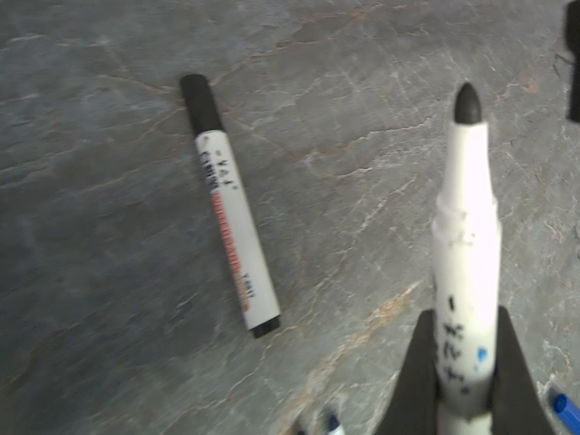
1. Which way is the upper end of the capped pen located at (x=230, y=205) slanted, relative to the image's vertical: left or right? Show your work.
Ends: upper (x=192, y=74); lower (x=268, y=333)
Result: left
